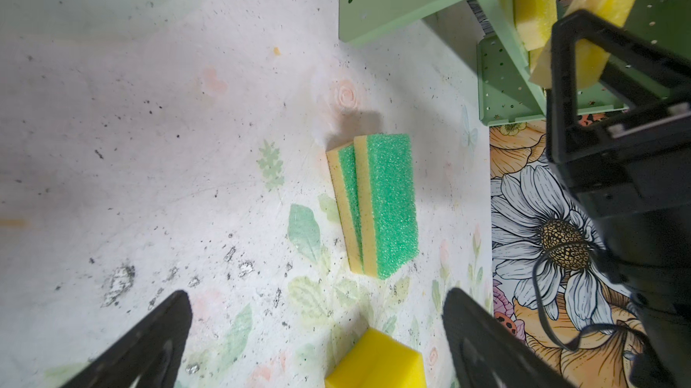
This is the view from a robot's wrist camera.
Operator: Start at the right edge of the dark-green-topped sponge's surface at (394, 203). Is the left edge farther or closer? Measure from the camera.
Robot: Closer.
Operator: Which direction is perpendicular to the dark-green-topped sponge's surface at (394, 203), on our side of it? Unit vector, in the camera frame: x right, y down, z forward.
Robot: [0.76, 0.03, -0.65]
